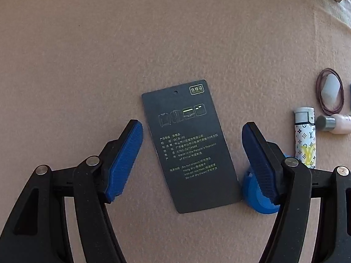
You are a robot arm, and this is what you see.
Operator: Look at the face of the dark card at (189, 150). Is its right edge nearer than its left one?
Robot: nope
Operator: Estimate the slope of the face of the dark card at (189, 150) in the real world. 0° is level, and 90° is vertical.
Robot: 0 degrees
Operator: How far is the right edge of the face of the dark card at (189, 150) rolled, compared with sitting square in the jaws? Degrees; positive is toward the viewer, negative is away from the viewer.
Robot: -9
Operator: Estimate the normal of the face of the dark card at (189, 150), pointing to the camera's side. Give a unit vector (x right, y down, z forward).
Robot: x=0.09, y=-0.01, z=-1.00
